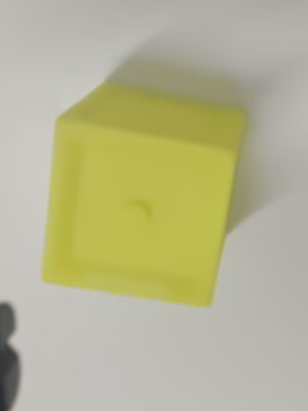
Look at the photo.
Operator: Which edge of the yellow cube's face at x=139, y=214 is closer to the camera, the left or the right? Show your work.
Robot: Normal (right, down, forward): (-0.18, 0.35, -0.92)
Result: right
